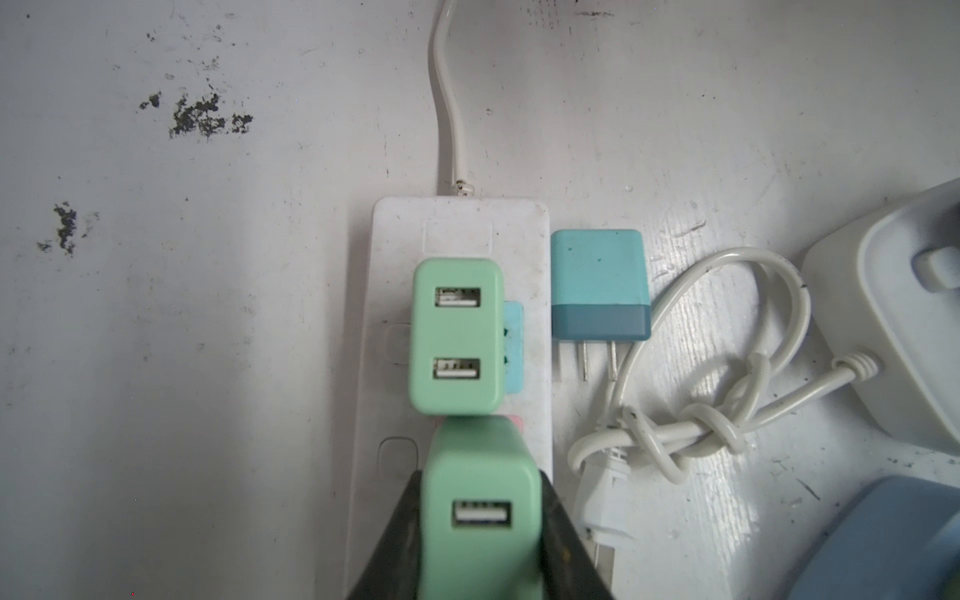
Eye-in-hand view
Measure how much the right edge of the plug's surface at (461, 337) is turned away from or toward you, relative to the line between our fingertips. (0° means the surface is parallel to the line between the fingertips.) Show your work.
Normal (right, down, forward): (0.03, -0.19, -0.98)
Line between the fingertips: (1.00, 0.00, 0.02)
Result: Away from me by 1°.
